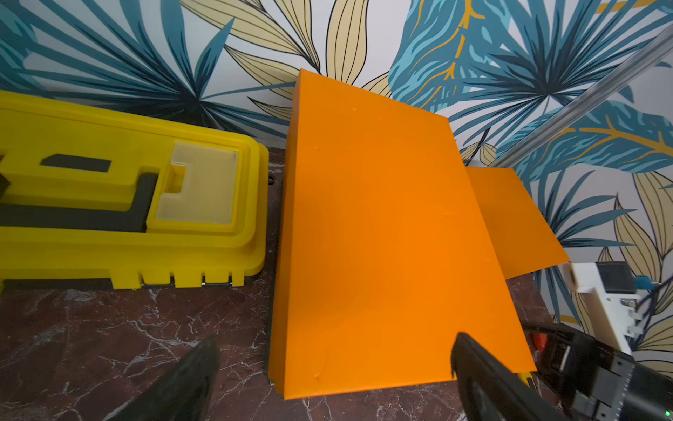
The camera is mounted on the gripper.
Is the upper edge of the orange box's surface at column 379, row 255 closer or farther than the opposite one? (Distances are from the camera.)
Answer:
farther
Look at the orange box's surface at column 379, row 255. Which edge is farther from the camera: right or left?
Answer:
right
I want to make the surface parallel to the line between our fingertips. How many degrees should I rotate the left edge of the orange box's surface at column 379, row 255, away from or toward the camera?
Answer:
turn it away from the camera by 19 degrees
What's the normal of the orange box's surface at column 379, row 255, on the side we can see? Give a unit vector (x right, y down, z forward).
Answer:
[0.33, -0.46, -0.82]
